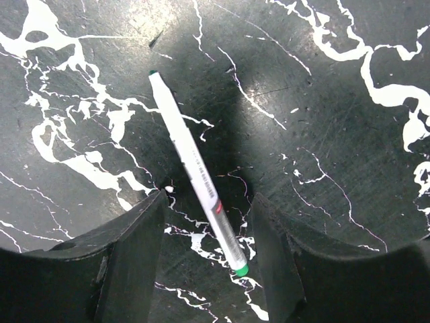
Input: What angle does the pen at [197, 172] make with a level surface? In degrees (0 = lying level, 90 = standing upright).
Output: 2°
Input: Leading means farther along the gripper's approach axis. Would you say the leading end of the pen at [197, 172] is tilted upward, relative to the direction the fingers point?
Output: yes
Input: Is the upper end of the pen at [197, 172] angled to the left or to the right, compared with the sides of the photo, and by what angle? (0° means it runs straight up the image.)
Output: 24° left
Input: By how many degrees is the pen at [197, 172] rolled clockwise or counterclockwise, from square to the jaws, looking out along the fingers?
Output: 24° CCW
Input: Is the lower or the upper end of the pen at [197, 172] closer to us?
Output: upper
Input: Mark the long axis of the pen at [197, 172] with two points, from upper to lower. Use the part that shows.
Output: [152, 70] and [243, 276]
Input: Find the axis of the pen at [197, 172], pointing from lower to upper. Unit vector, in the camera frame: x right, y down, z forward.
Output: (-0.35, -0.87, -0.35)
